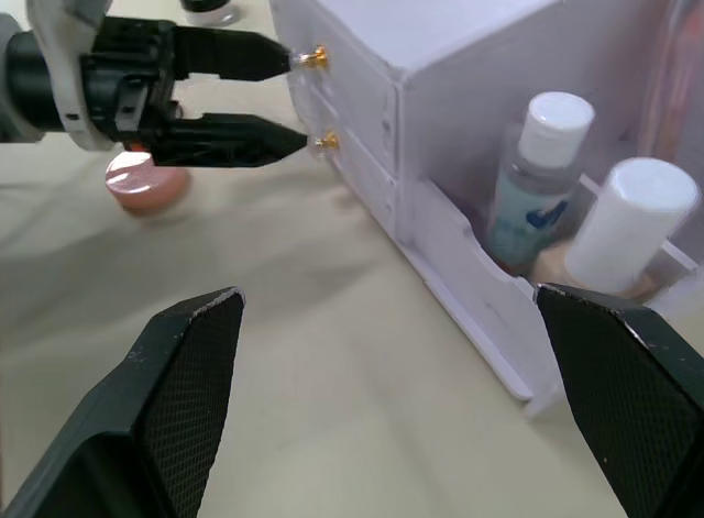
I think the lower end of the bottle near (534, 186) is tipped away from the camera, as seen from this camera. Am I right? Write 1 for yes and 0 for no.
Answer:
1
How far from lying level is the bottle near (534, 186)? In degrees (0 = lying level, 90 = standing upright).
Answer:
81°
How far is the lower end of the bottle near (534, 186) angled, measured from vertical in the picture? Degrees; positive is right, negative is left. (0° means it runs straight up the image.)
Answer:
-18
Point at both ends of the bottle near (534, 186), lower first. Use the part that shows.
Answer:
(506, 271) and (564, 93)
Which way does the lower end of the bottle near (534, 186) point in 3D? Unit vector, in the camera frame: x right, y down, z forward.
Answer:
(0.05, 0.68, 0.73)
